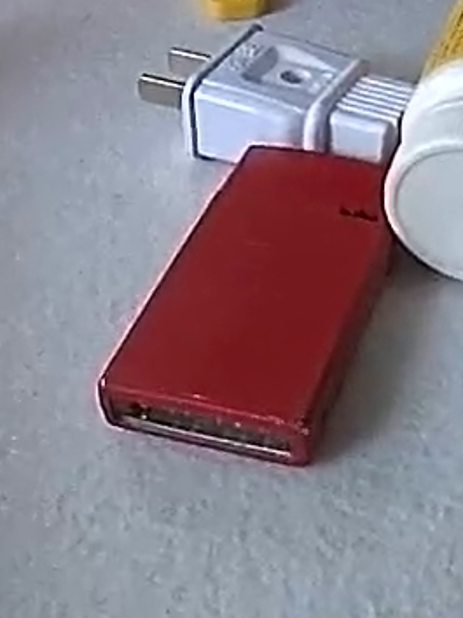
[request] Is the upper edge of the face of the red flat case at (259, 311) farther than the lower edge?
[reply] Yes
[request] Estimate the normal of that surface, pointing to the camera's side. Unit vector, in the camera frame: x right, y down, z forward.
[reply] [-0.07, -0.73, -0.68]
